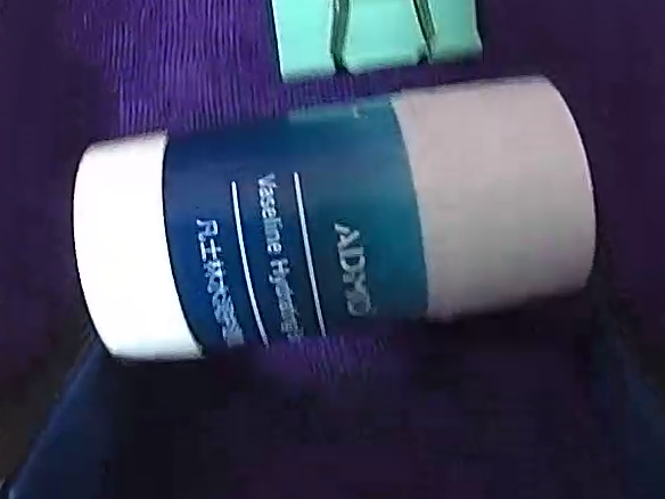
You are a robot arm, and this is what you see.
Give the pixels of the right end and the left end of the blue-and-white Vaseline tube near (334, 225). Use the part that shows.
(592, 183) and (75, 258)
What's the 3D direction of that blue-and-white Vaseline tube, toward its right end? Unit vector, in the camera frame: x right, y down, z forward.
x=0.99, y=-0.15, z=0.03
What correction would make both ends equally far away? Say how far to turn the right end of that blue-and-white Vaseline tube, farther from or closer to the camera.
turn it 3 degrees closer to the camera
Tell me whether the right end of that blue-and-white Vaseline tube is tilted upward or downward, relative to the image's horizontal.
up
